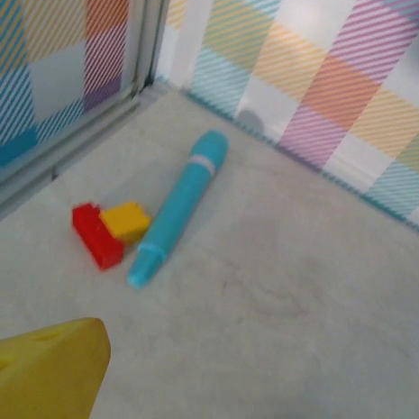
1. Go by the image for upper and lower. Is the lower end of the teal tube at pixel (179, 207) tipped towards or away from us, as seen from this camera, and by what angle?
Towards us by 35 degrees
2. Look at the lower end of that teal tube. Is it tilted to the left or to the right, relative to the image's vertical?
To the left
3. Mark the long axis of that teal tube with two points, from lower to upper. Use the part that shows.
(134, 287) and (221, 132)
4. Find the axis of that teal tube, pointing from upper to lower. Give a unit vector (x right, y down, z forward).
(-0.35, 0.74, -0.57)
